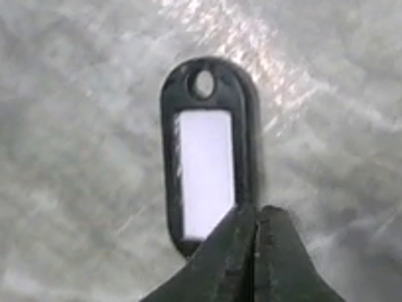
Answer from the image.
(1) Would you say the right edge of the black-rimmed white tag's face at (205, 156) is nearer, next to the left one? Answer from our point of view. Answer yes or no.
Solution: yes
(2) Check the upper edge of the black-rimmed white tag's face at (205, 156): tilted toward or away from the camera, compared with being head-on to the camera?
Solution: toward the camera
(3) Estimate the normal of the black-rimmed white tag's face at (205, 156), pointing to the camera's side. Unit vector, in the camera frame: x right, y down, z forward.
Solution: (-0.42, 0.17, -0.89)
